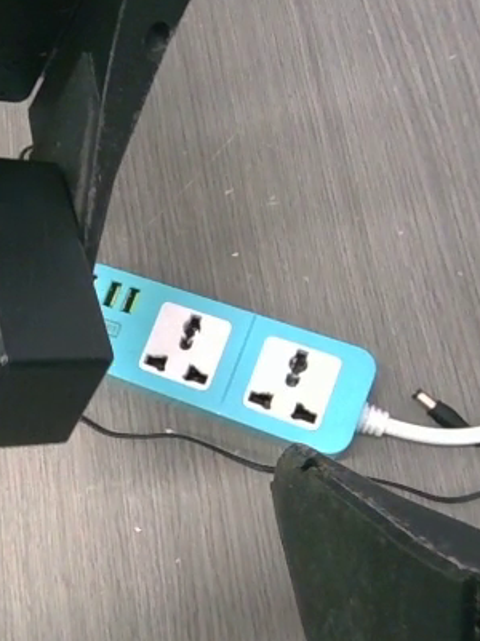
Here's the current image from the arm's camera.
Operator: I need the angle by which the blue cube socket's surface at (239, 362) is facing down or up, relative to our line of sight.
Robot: up by 14°
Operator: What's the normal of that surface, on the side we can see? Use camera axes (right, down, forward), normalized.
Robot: x=-0.03, y=-0.29, z=-0.96
